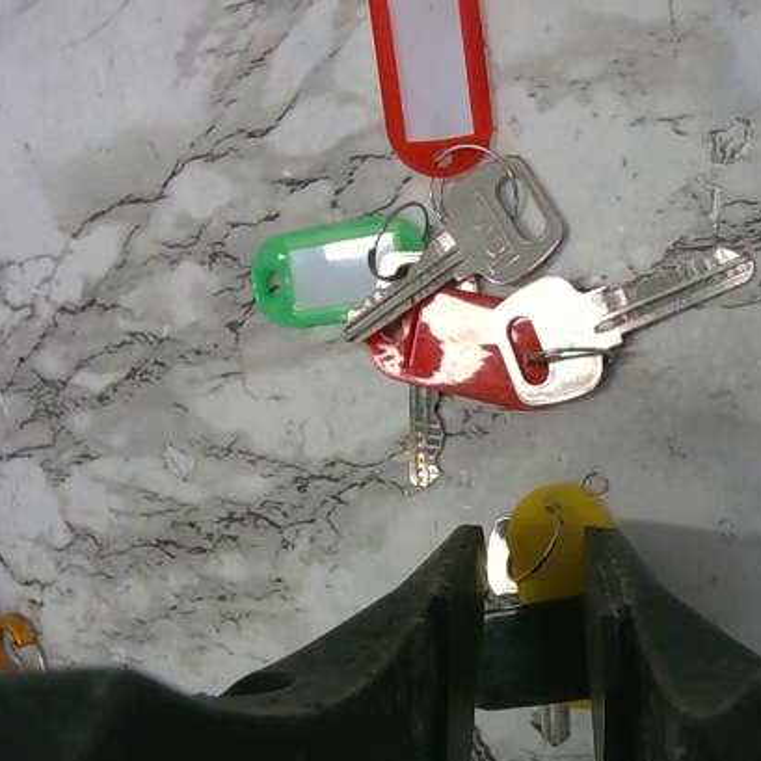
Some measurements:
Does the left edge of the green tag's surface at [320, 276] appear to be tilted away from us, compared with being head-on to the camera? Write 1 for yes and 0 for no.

1

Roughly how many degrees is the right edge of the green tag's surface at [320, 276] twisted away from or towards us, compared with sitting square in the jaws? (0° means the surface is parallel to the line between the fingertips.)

Towards by 23°.

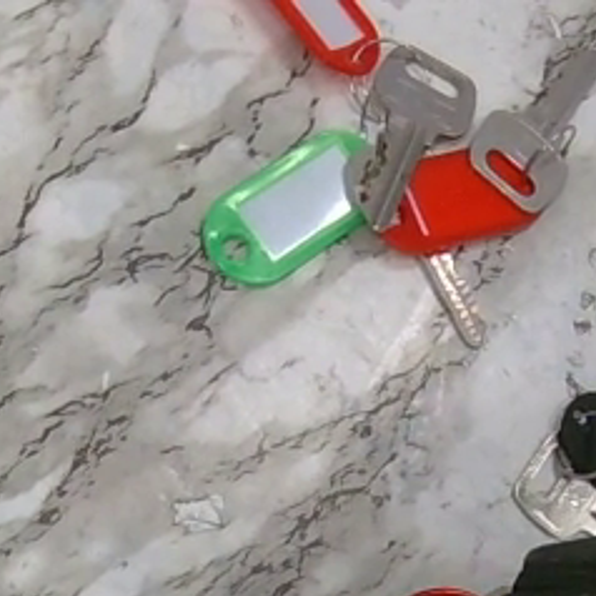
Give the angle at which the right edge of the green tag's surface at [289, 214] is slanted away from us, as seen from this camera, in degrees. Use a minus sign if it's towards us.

10

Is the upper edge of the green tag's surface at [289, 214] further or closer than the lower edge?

Further.

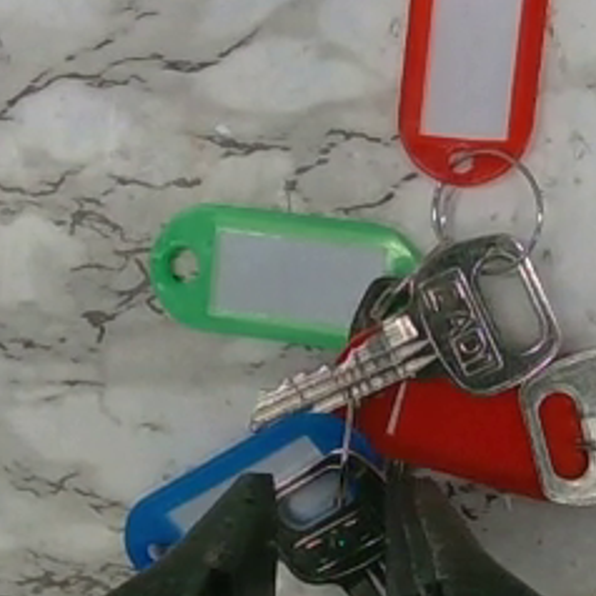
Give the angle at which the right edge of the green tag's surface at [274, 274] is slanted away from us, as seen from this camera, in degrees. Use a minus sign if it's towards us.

-17

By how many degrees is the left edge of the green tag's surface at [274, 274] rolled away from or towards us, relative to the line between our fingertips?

Away by 13°.

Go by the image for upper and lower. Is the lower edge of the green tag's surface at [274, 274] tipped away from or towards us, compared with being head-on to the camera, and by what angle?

Towards by 1°.

